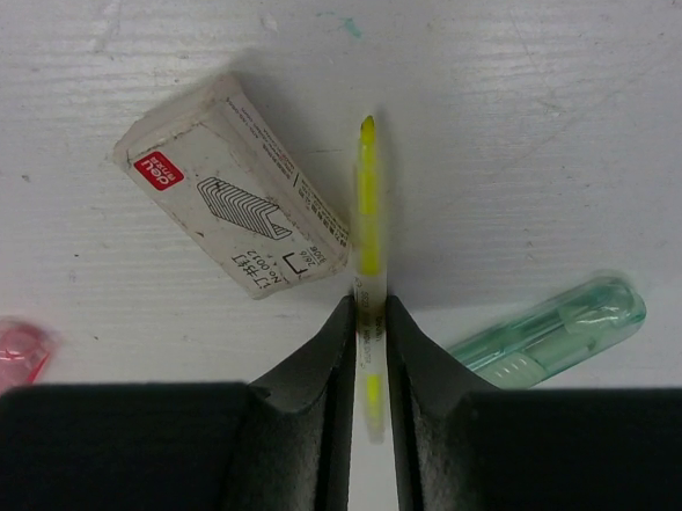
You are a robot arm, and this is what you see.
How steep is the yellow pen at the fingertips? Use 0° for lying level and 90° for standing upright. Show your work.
Ends: lower (374, 442); upper (366, 116)
Axis, upper to lower (right, down, forward): [0.06, 0.80, 0.60]
Up: [-0.08, 0.66, -0.75]
Result: 4 degrees.
